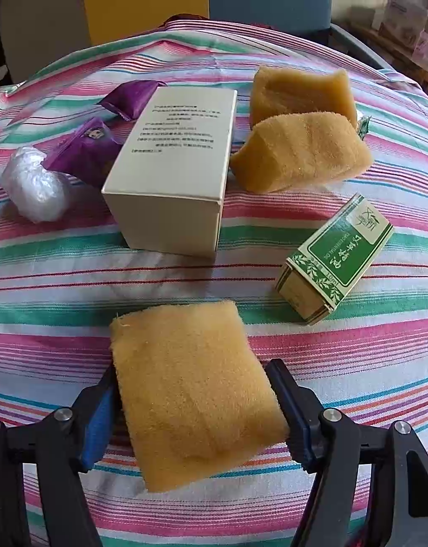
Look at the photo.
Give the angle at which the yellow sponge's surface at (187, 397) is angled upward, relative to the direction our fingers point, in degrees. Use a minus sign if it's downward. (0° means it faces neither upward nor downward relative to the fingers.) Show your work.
Normal (right, down, forward): (0.02, -0.55, -0.83)
Fingers: (-0.07, -0.18, 0.98)
Result: 44
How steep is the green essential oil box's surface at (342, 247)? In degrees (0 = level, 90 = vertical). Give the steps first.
Normal (right, down, forward): (-0.02, -0.43, -0.90)
Up: (0.02, -0.37, -0.93)
Result: 4°
